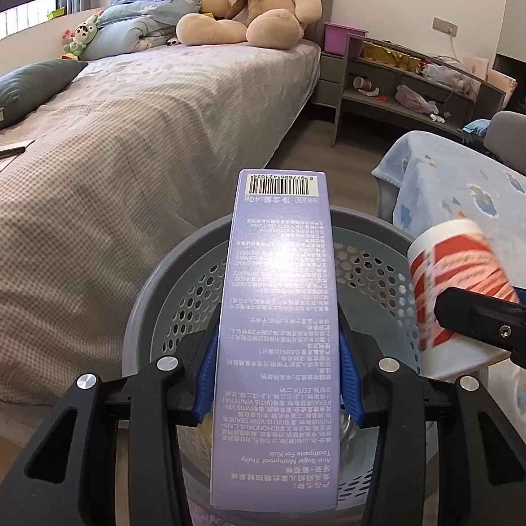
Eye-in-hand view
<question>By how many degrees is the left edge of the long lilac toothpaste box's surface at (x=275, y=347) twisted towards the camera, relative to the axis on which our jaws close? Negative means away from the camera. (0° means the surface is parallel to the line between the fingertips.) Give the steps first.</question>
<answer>Normal (right, down, forward): (-0.03, -0.47, -0.88)
Line between the fingertips: (1.00, 0.01, -0.04)
Result: 0</answer>
